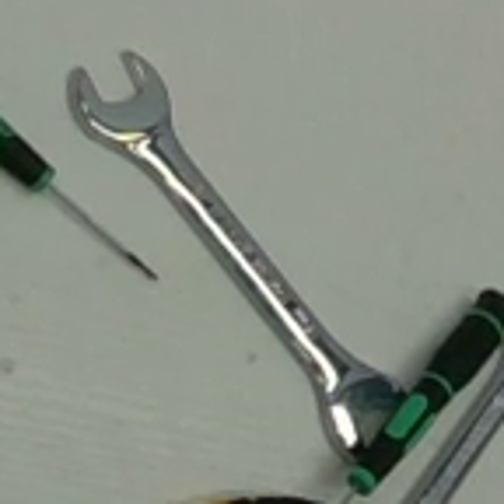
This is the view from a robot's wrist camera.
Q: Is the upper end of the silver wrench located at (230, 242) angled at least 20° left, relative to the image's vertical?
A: yes
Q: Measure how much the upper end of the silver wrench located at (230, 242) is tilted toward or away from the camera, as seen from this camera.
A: 5° toward
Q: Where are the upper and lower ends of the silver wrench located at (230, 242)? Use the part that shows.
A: (87, 59) and (379, 432)
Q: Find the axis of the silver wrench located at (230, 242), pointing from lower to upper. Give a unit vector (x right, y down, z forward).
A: x=-0.62, y=-0.78, z=-0.10
